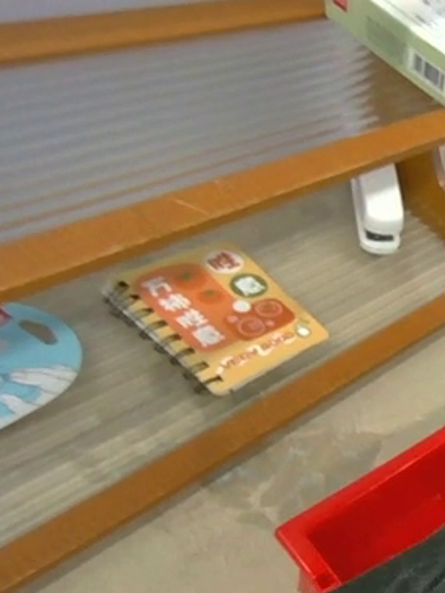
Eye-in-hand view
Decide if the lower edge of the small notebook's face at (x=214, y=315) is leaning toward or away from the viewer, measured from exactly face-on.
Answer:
toward the viewer
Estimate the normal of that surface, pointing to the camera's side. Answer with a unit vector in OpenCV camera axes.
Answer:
[-0.01, -0.69, -0.73]
